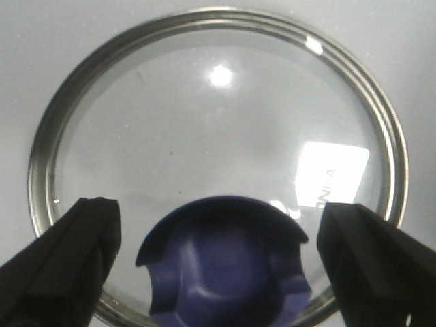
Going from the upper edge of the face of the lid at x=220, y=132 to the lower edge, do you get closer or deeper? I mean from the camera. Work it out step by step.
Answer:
Normal (right, down, forward): x=0.03, y=0.37, z=-0.93
Result: deeper
